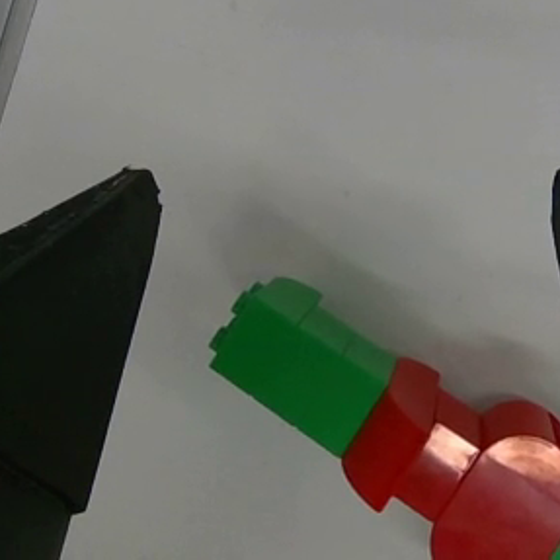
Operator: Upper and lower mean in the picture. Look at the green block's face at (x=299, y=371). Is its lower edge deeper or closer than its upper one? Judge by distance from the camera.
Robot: Deeper.
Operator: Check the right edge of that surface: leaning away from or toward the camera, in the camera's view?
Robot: Toward.
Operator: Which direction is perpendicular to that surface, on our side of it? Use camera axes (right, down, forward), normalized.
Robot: x=-0.29, y=0.10, z=-0.95
